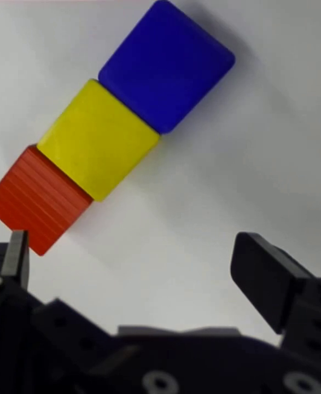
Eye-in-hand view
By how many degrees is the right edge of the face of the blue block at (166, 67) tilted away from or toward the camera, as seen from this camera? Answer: toward the camera by 3°
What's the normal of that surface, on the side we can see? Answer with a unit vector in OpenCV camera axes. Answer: [-0.06, 0.24, -0.97]
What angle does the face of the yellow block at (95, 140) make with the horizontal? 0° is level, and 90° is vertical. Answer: 1°
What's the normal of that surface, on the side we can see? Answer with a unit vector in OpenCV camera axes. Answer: [-0.04, 0.22, -0.98]
